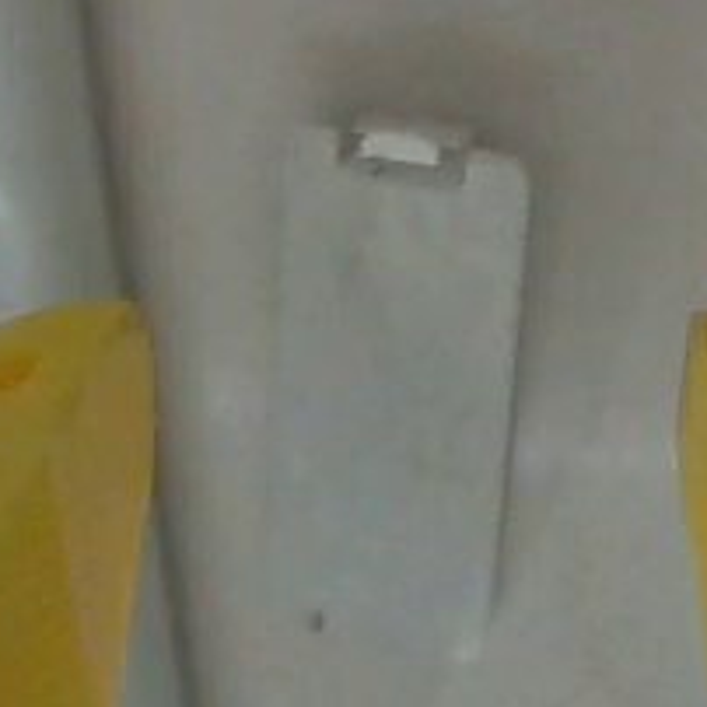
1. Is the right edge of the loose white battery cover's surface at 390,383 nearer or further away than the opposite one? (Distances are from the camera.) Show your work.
Normal (right, down, forward): (-0.18, 0.59, -0.78)
Result: Nearer.
